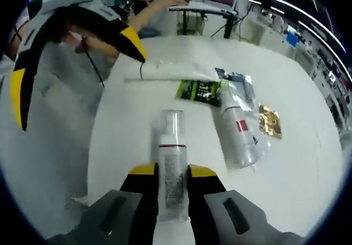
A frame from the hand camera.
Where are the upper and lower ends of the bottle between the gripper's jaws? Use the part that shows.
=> (172,110) and (173,221)
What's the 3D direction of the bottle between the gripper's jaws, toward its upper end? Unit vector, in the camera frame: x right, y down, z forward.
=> [-0.02, -0.92, 0.40]
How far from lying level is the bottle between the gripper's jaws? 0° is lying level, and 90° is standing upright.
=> 6°
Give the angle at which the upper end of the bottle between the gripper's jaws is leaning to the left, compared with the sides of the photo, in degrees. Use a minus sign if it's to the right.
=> 0
